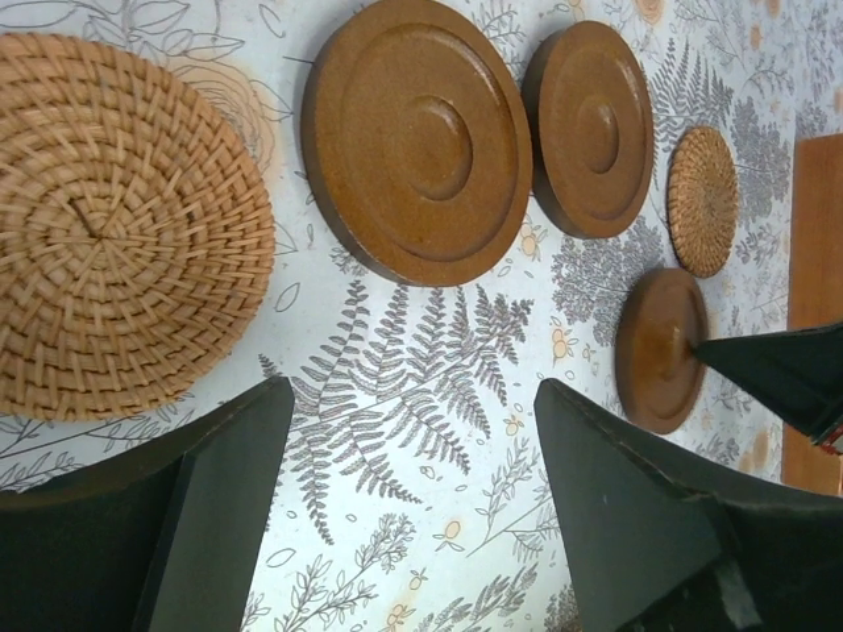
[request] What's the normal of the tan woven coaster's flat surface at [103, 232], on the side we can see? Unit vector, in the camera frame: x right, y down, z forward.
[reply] (0.60, 0.06, -0.80)
